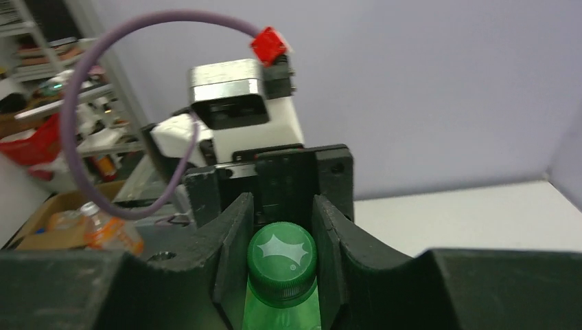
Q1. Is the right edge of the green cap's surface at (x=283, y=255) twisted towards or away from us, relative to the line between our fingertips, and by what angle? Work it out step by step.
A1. Normal (right, down, forward): [0.02, -0.63, -0.77]
Line between the fingertips: [1.00, 0.00, 0.01]
Result: 1 degree away from us

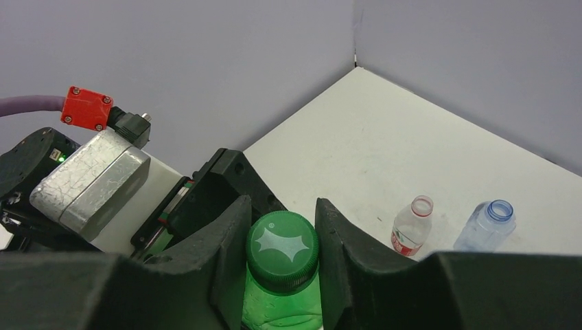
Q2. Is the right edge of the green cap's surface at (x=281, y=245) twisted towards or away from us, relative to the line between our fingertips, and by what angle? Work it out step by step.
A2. Normal (right, down, forward): [-0.08, -0.58, -0.81]
Line between the fingertips: [1.00, 0.00, 0.01]
Result: 5 degrees towards us

